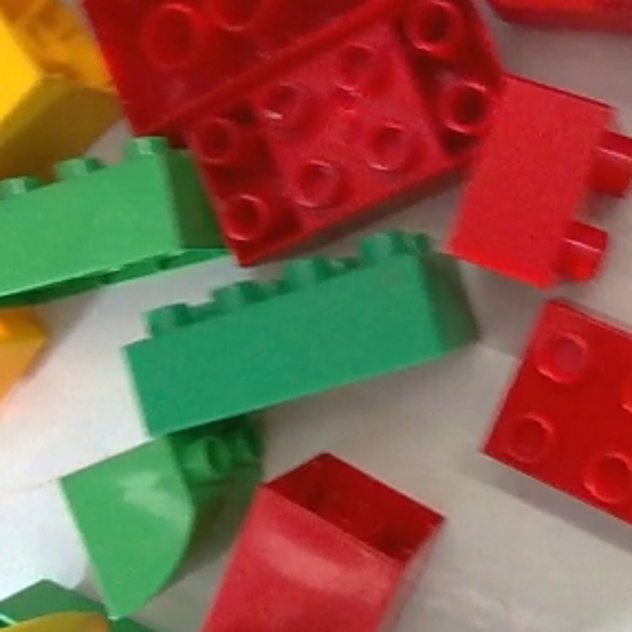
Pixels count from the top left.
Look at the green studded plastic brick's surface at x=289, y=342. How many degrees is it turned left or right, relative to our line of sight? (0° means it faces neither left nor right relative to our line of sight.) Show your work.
Normal (right, down, forward): [-0.38, 0.08, -0.92]
Result: left by 24 deg
